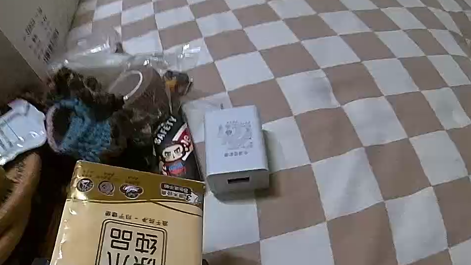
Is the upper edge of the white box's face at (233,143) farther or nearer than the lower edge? Farther
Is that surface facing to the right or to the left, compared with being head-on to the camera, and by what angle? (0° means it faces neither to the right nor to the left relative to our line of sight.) 8° to the left
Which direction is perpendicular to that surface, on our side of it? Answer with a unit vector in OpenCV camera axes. x=-0.11, y=-0.61, z=-0.79
